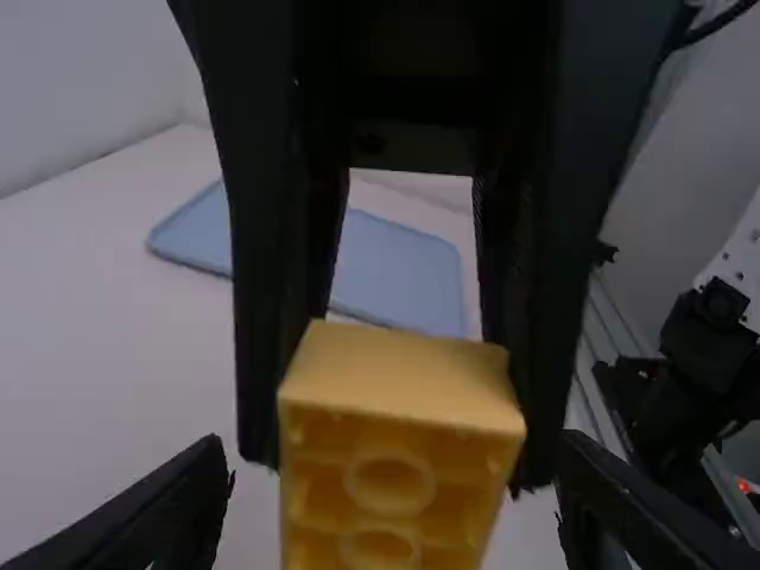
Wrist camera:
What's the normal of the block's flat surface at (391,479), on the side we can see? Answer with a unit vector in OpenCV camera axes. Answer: x=-0.07, y=0.42, z=-0.91
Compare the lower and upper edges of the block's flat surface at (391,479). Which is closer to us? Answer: upper
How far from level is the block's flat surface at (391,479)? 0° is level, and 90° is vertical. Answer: 85°
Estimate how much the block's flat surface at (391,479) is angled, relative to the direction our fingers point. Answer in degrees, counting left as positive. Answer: 3
